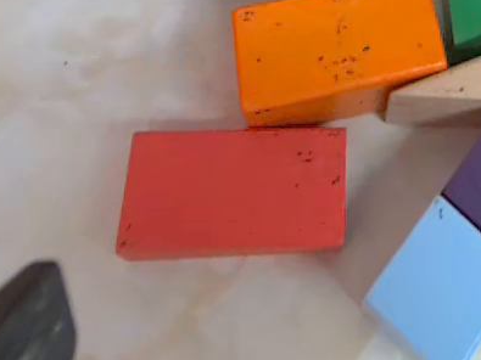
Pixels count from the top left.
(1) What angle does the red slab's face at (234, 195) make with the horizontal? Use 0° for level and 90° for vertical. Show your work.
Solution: Normal (right, down, forward): [-0.10, -0.18, -0.98]
Up: [-0.10, -0.20, -0.97]
Result: 2 degrees
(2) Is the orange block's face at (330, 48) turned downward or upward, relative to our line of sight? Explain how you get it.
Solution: Normal (right, down, forward): [-0.10, -0.19, -0.98]
Result: up
